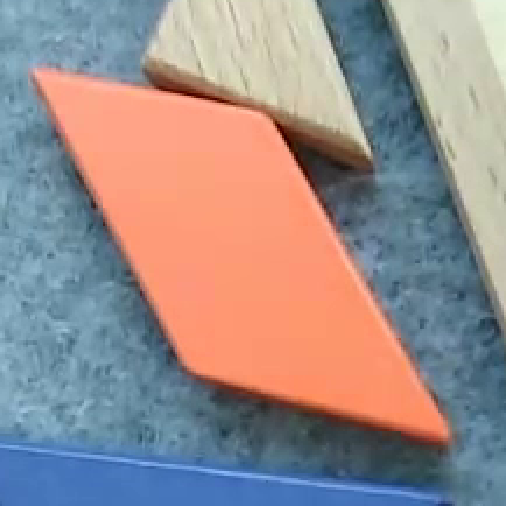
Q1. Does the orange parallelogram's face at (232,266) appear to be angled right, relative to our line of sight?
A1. no

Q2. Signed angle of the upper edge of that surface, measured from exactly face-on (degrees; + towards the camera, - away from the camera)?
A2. -16

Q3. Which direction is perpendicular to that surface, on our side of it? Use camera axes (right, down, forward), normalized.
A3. (-0.19, -0.29, -0.94)

